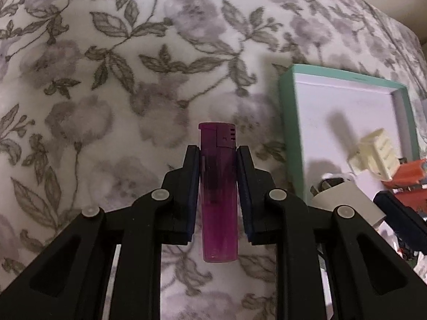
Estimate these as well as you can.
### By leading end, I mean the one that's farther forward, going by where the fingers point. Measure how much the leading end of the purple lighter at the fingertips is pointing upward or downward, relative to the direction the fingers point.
61° up

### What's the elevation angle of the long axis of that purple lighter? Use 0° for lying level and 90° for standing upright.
7°

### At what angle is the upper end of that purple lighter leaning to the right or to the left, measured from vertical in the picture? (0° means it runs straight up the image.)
2° left

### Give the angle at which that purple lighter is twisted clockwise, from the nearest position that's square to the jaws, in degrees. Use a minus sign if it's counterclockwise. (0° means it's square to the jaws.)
-2

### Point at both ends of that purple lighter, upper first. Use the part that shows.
216,122 and 221,262

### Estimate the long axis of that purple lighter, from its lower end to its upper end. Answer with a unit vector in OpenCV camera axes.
x=-0.03, y=-1.00, z=-0.05

